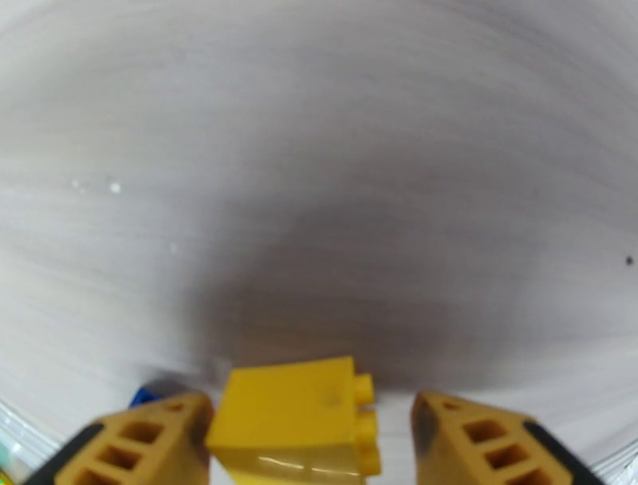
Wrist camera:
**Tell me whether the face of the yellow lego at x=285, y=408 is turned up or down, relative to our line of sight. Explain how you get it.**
Normal (right, down, forward): x=-0.19, y=-0.93, z=-0.31
Result: Up.

